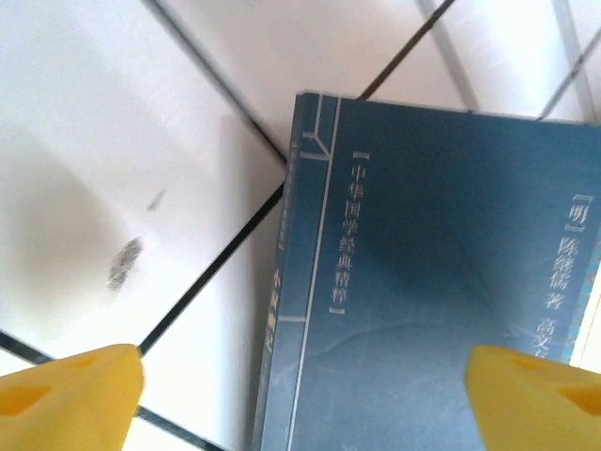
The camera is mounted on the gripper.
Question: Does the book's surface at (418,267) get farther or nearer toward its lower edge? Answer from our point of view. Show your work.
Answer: Normal (right, down, forward): x=-0.01, y=0.17, z=-0.99
Result: Farther

